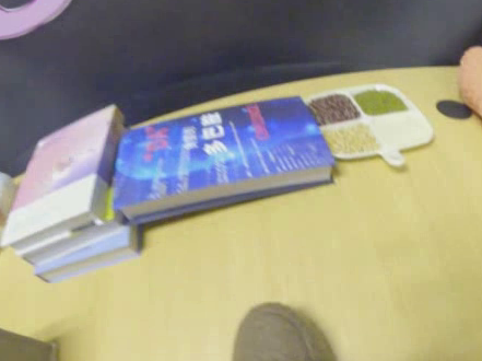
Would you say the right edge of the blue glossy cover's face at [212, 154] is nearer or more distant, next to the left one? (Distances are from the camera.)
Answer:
nearer
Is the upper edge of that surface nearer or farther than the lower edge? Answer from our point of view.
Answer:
farther
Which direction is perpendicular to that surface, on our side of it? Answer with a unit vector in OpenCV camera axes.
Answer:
x=-0.17, y=-0.68, z=-0.71
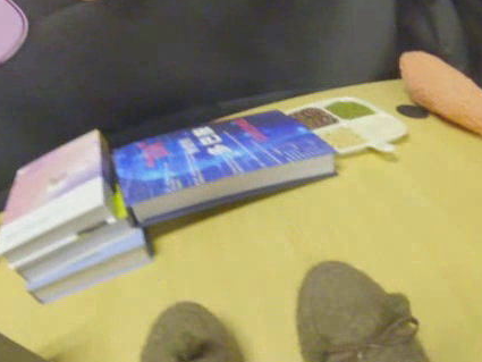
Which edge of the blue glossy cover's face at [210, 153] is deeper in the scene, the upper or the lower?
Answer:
the upper edge
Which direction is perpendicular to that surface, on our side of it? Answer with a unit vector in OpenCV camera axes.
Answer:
x=-0.14, y=-0.83, z=-0.54
